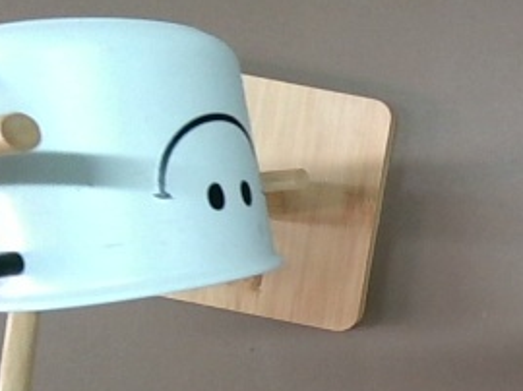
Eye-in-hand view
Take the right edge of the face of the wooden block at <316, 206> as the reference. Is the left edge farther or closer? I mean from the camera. Farther.
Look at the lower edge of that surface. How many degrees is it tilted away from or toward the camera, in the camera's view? Toward by 1°.
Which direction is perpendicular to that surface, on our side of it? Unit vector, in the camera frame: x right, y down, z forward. x=-0.42, y=-0.03, z=-0.91
